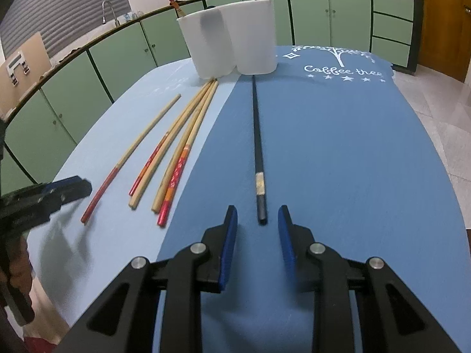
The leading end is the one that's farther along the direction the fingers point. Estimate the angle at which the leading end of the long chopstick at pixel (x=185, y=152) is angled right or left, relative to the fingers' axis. 4° right
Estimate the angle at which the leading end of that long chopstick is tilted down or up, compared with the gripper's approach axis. 34° up
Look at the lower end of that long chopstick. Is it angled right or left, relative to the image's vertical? Left
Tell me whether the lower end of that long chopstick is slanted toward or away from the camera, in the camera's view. Toward the camera
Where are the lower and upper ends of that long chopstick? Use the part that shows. (x=159, y=226) and (x=218, y=81)
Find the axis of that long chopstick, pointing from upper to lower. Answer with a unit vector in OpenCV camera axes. x=-0.13, y=0.79, z=-0.60
